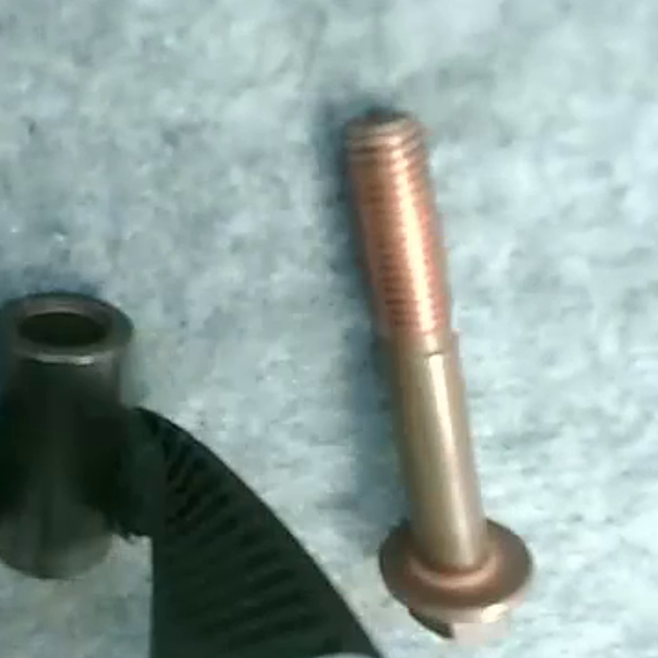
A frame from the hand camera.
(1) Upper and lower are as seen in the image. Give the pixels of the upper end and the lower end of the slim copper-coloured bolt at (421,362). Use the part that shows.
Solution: (376,112) and (470,638)
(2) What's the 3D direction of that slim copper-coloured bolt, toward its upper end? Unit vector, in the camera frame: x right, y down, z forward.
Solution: (-0.17, -0.88, -0.45)
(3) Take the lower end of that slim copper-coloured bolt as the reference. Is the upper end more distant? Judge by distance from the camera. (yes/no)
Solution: No.
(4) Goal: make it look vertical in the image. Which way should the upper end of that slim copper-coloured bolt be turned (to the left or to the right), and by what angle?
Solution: Turn it to the right by 10 deg.
